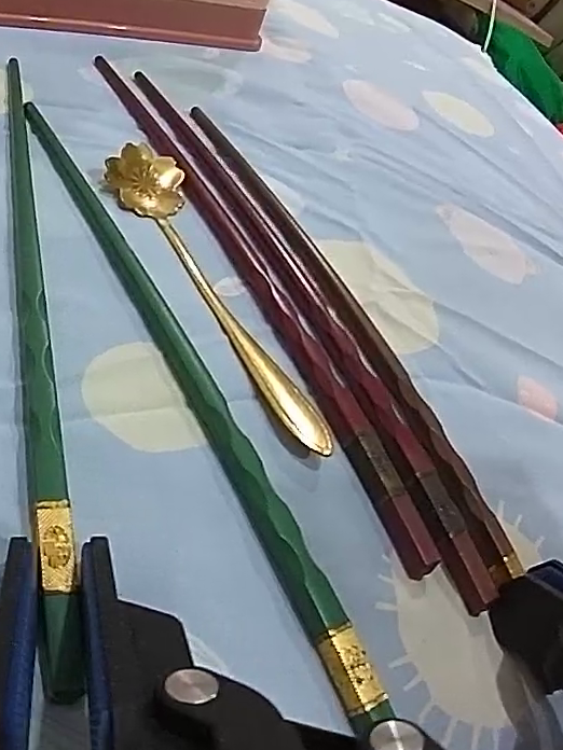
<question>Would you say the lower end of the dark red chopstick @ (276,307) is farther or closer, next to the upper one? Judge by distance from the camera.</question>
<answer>Closer.</answer>
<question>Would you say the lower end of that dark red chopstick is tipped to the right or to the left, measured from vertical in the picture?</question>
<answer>Right.</answer>
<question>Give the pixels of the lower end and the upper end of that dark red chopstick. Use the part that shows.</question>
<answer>(428,573) and (96,58)</answer>
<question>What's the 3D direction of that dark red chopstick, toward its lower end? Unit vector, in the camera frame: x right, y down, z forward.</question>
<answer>(0.46, 0.77, -0.43)</answer>
